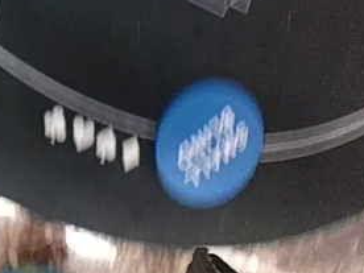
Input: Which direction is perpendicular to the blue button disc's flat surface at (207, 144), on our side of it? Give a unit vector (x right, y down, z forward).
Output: (0.30, 0.20, -0.93)
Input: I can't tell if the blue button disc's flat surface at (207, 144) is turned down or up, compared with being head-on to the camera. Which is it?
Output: Down
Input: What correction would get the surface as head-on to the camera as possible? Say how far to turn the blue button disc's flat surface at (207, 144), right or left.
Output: Turn it 21 degrees left
